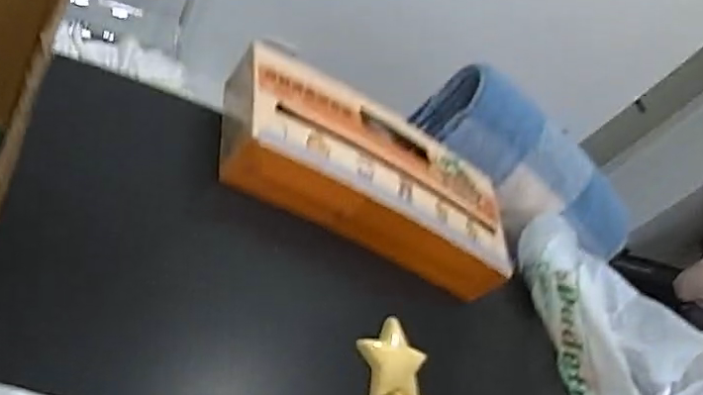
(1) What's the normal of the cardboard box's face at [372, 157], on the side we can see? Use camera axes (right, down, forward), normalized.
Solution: (0.62, -0.51, -0.60)
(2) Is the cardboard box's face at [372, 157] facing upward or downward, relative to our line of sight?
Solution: up
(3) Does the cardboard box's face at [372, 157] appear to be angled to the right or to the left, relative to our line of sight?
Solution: right
